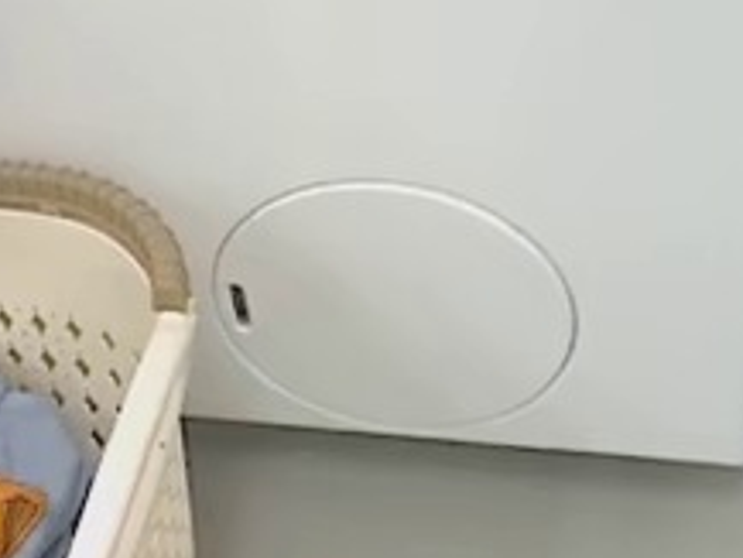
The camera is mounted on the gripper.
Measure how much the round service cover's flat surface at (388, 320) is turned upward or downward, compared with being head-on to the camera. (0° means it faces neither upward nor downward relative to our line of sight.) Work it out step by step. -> Normal (right, down, forward): (-0.20, 0.70, -0.69)
Result: downward by 47 degrees
